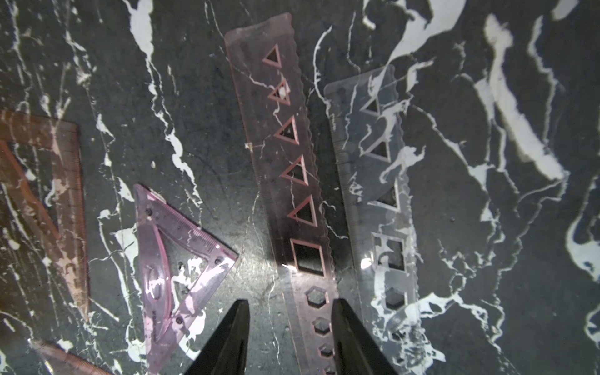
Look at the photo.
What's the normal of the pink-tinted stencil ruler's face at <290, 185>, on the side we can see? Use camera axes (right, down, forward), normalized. [-0.07, 0.22, -0.97]
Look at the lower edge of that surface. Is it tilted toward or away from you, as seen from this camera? away
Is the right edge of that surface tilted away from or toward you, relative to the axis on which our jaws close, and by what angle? toward by 6°
